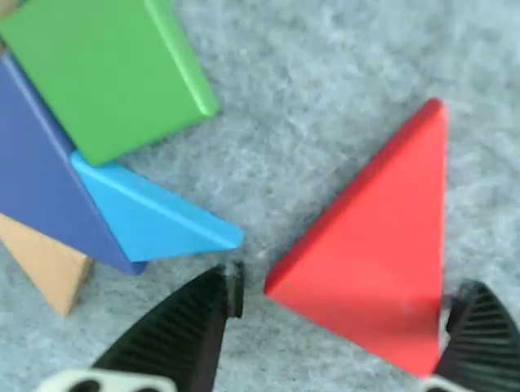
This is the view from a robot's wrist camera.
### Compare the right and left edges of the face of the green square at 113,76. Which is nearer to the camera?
Right

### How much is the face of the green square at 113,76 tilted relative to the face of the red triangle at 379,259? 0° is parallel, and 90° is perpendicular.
3°

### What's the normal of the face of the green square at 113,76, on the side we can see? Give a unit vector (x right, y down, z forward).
[-0.15, 0.48, -0.86]

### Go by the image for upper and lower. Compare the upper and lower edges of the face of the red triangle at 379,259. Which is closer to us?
Upper

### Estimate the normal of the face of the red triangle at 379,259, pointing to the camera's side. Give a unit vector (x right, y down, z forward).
[-0.10, 0.49, -0.87]

